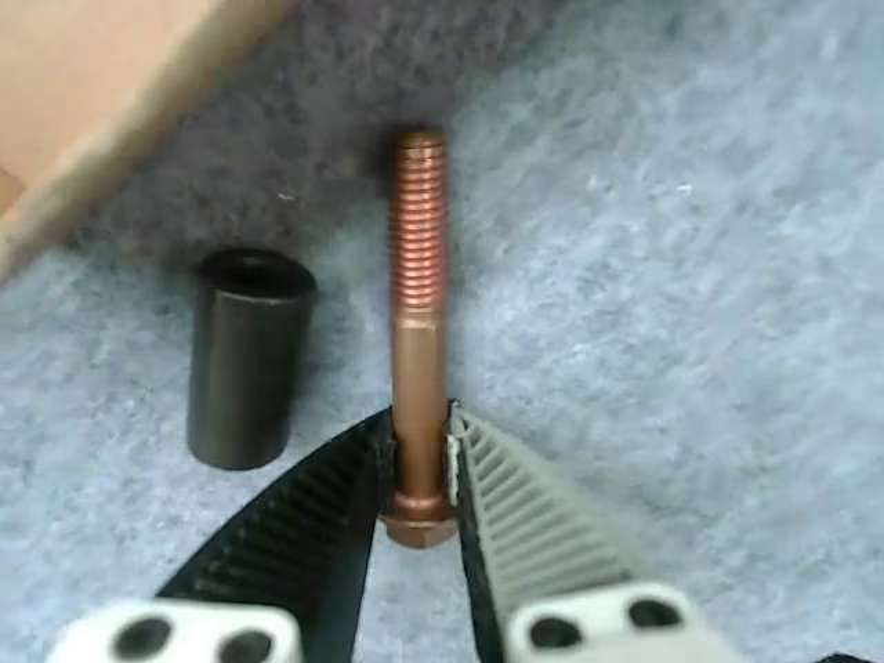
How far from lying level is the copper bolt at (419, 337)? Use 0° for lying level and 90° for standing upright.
9 degrees
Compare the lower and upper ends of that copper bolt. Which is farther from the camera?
lower
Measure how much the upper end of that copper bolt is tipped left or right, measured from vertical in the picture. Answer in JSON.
{"direction": "none", "degrees": 0}
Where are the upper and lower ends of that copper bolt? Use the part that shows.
(417, 128) and (421, 547)
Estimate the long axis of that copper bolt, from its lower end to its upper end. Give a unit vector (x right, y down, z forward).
[0.01, -0.93, -0.37]
